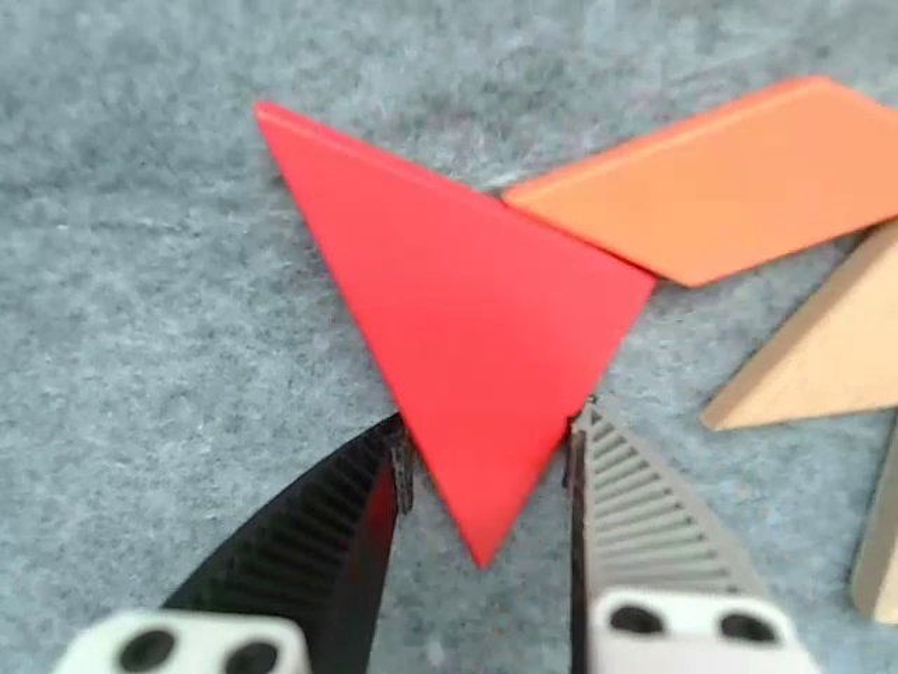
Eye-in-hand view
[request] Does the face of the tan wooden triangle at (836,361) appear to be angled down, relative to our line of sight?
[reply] Yes.
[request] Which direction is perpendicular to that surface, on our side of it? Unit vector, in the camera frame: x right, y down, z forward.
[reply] [-0.04, 0.34, -0.94]
